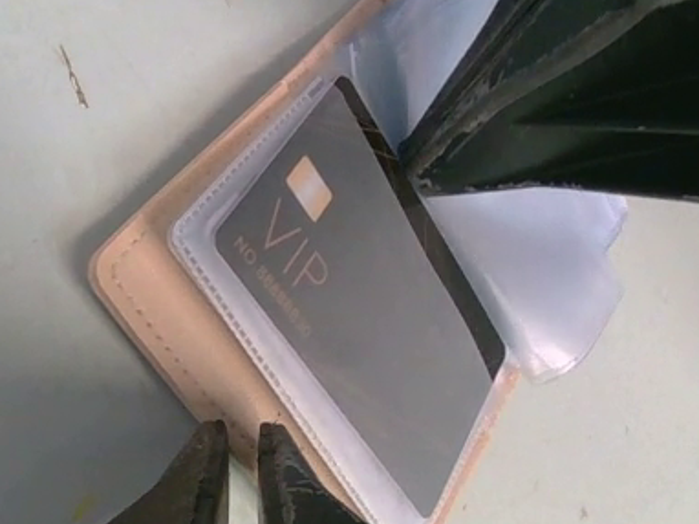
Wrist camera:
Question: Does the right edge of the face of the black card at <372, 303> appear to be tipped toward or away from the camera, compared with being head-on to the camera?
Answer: Away.

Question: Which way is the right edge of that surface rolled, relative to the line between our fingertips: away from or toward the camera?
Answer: Away.

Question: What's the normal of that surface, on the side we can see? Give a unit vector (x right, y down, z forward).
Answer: x=0.73, y=-0.11, z=-0.68

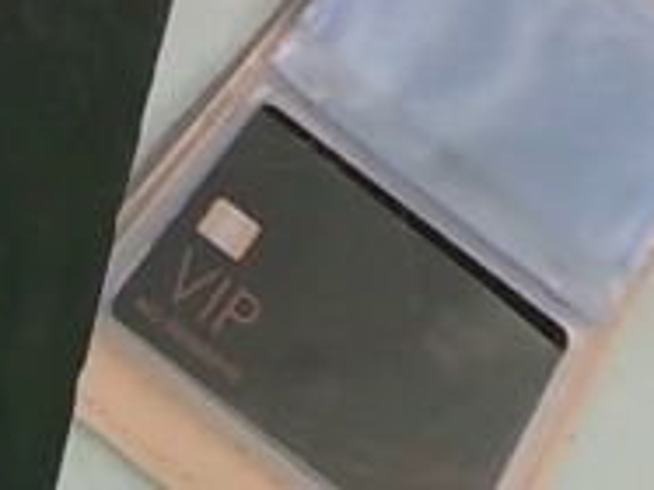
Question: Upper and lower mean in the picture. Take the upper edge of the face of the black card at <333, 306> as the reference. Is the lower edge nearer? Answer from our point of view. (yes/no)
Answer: Yes.

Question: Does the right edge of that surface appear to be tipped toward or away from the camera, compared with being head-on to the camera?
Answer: Away.

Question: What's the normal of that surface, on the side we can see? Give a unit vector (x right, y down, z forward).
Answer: x=0.28, y=-0.22, z=-0.93

